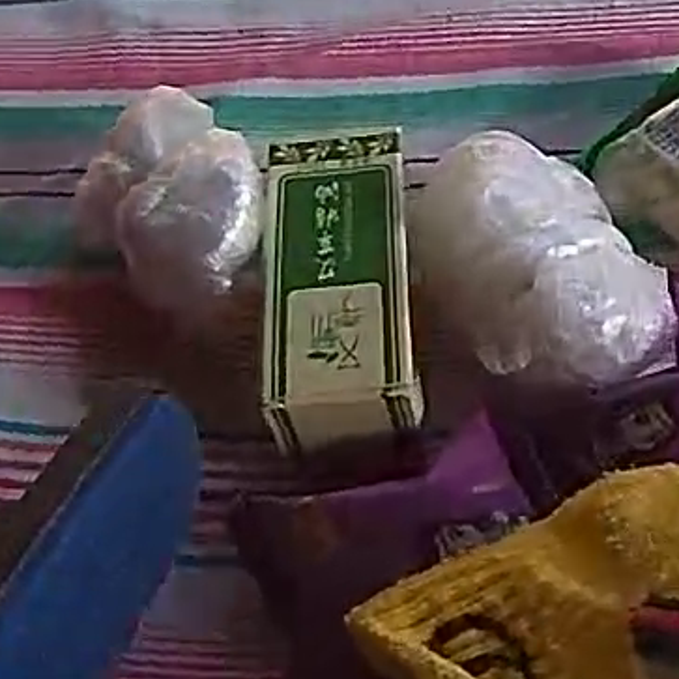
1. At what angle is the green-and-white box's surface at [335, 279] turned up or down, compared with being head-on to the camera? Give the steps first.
Normal (right, down, forward): (-0.20, -0.52, -0.83)
Result: Up by 35 degrees.
